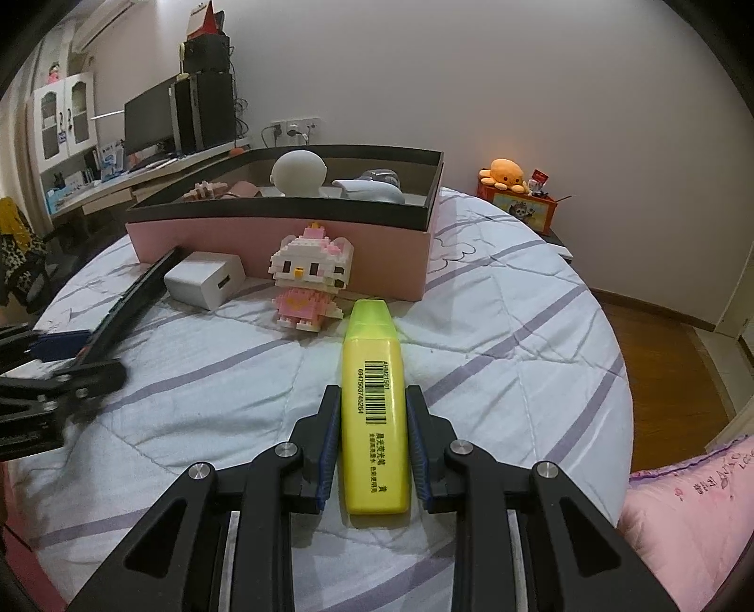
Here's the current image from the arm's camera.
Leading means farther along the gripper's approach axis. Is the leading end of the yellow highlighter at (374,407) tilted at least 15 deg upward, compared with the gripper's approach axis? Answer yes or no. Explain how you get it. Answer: Ends: upper (369,299); lower (378,514)
Axis, lower to upper (right, down, forward): (-0.05, -0.70, 0.71)
Fingers: (-0.02, -0.20, 0.98)
Result: yes
